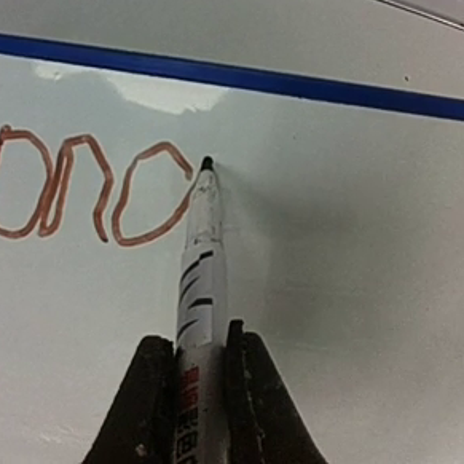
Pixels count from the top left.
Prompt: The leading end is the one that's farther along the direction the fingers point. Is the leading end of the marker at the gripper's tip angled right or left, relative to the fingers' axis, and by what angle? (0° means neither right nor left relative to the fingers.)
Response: Right by 2 deg.

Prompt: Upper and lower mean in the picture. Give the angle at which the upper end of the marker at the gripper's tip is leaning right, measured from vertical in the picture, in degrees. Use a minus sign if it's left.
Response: 1

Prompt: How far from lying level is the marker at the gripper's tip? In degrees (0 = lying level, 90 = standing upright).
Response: 22 deg.

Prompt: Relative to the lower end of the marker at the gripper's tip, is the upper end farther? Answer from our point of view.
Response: Yes.

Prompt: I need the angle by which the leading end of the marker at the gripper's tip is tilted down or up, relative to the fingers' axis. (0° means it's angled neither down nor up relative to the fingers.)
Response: Down by 6 deg.

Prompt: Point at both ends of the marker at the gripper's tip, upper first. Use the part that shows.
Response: (205, 156) and (198, 463)

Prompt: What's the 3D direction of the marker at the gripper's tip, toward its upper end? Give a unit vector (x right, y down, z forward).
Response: x=-0.03, y=-0.59, z=0.81

